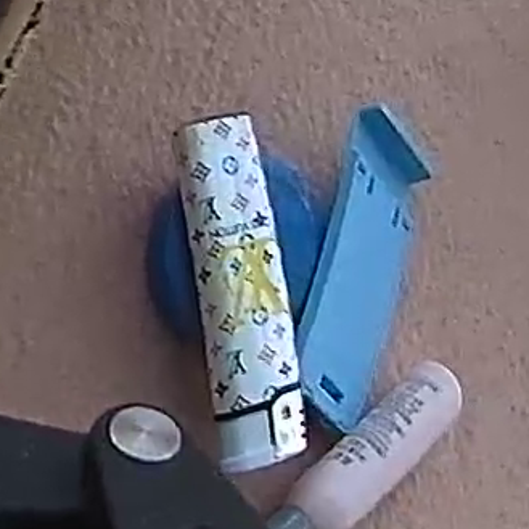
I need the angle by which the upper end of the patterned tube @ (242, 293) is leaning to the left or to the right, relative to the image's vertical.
9 degrees left
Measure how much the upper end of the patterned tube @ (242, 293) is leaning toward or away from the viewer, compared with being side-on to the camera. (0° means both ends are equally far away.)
5 degrees away
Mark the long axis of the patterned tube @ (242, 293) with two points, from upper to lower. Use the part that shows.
(207, 118) and (262, 470)
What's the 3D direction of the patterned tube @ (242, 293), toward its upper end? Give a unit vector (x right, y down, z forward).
[-0.24, -0.96, 0.11]
